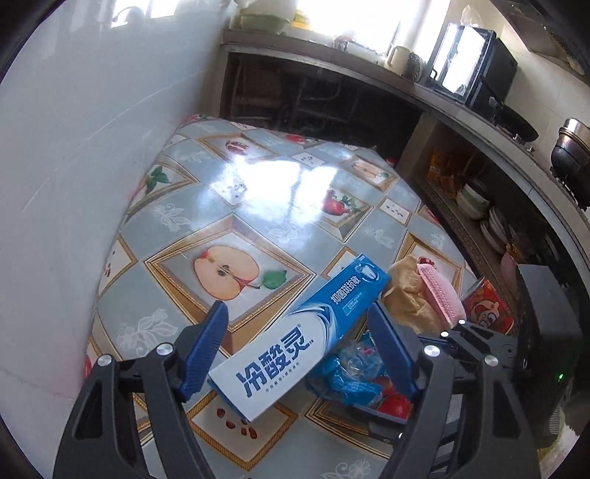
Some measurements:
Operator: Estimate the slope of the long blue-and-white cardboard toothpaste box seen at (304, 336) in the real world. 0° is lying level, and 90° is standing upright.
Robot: 1 degree
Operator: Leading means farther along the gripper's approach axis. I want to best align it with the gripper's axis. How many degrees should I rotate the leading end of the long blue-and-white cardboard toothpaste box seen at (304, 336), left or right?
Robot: Turn it left by 45 degrees
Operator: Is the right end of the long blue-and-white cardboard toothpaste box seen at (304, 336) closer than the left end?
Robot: No
